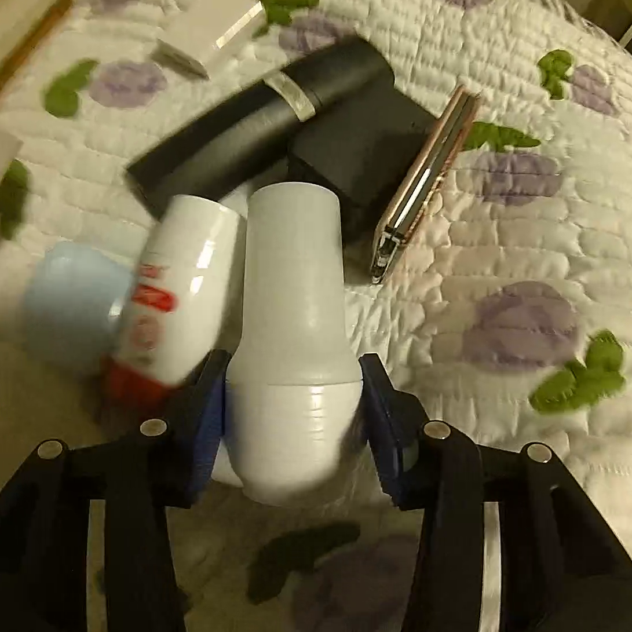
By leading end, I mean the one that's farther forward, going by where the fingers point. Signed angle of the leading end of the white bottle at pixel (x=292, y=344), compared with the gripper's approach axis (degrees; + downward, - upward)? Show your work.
Ends: upper (x=295, y=182); lower (x=290, y=504)
Axis, lower to upper (right, down, forward): [-0.01, -0.96, 0.29]
Fingers: [-0.06, -0.38, 0.92]
Result: -51
